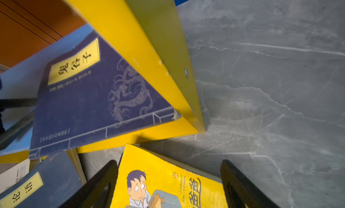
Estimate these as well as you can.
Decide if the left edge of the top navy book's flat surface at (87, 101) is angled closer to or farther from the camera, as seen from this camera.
farther
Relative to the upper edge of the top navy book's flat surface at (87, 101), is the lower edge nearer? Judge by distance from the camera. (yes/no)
yes
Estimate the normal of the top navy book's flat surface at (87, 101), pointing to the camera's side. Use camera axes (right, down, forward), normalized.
(-0.31, -0.23, -0.92)
